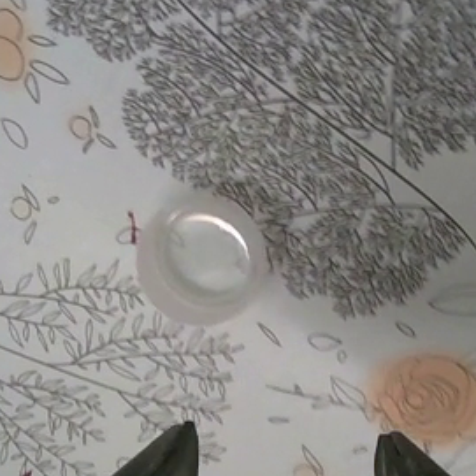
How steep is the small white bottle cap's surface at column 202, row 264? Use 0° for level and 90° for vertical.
0°
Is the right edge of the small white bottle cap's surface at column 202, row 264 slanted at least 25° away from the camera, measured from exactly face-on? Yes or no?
no
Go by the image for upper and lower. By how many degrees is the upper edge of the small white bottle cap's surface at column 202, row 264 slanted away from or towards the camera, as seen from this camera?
towards the camera by 16°
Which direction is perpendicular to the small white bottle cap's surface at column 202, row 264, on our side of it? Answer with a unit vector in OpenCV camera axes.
(-0.21, 0.23, -0.95)
